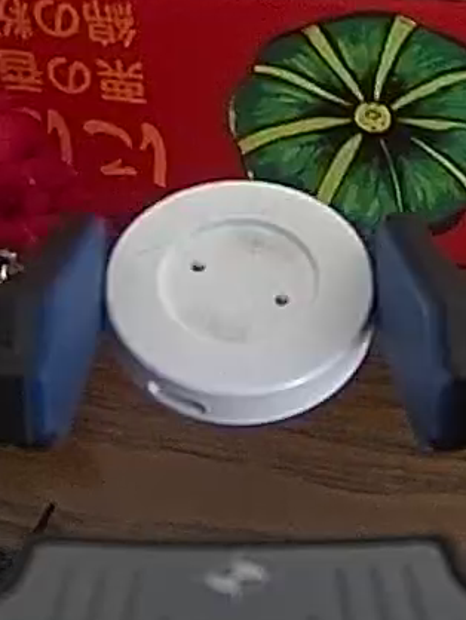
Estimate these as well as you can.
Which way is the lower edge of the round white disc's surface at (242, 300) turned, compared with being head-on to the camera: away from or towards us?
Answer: towards us
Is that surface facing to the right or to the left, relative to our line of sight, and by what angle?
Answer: to the left by 4°
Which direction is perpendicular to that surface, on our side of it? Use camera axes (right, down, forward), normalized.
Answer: (-0.06, -0.46, -0.89)
